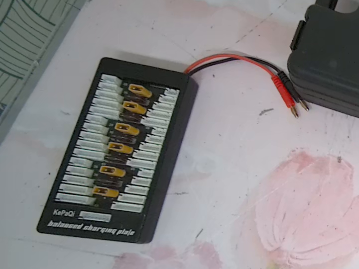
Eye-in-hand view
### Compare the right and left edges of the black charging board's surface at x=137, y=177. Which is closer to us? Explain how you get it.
Normal (right, down, forward): [-0.41, -0.30, -0.86]
Result: the right edge

